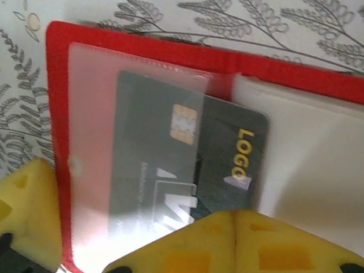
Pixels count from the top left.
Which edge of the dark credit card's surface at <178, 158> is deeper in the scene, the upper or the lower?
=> lower
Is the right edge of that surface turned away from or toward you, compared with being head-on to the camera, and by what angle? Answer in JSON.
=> {"direction": "toward", "degrees": 38}
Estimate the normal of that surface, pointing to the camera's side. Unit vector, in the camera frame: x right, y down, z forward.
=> x=-0.58, y=0.26, z=-0.77
